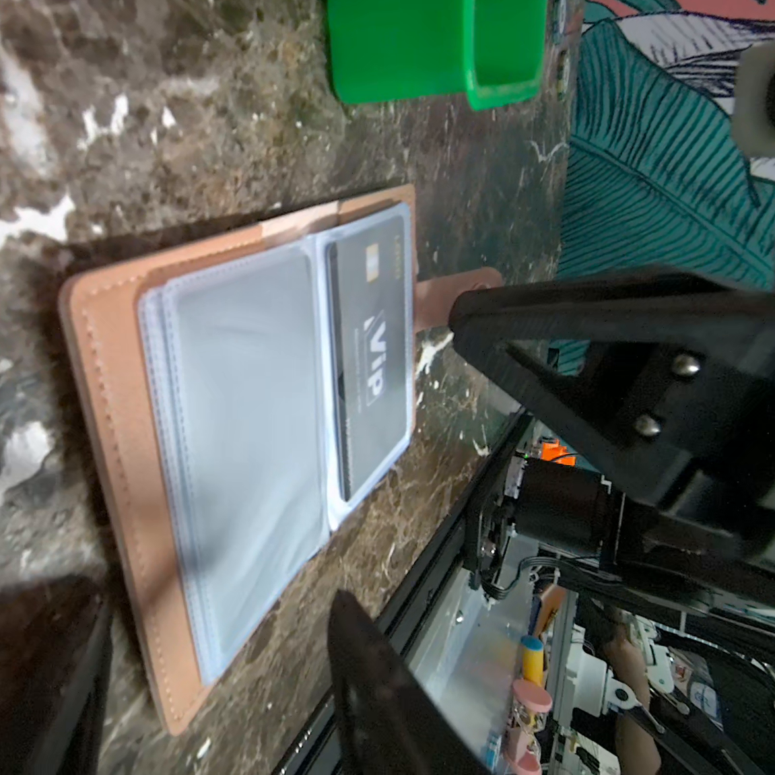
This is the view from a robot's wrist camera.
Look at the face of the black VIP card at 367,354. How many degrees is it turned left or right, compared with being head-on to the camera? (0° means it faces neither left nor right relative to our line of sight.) 65° right.
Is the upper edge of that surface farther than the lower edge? No.
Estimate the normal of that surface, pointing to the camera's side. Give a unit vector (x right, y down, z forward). x=0.91, y=0.16, z=-0.38
